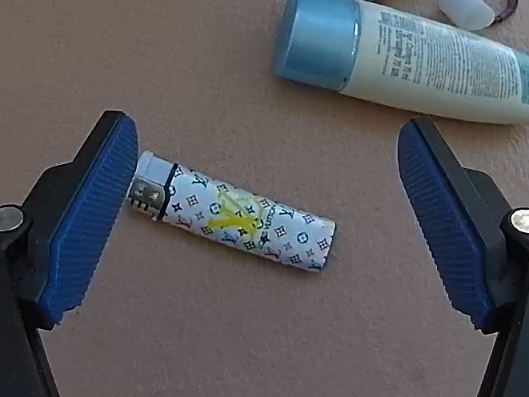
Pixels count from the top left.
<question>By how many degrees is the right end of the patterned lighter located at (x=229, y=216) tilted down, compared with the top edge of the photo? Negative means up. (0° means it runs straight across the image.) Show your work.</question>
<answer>Ends: right (x=330, y=249); left (x=132, y=176)
Result: 20</answer>
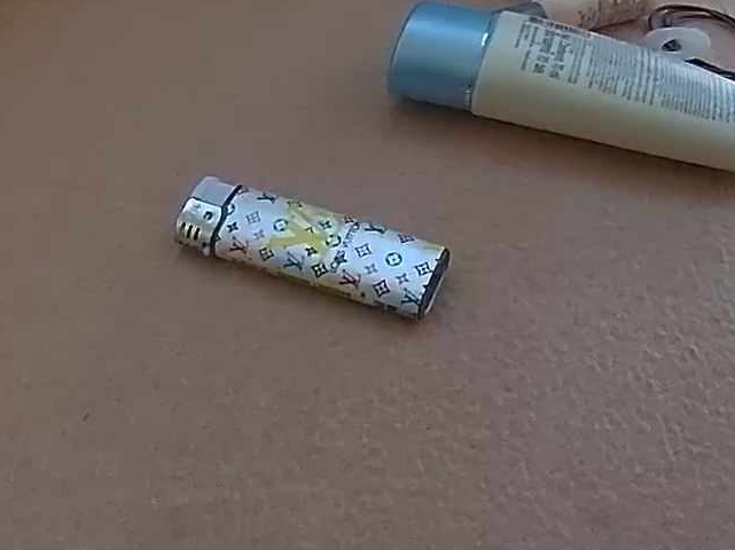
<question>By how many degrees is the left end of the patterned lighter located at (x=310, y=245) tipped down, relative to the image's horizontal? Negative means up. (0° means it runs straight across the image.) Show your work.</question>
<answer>Ends: left (x=183, y=202); right (x=438, y=289)
Result: -19</answer>
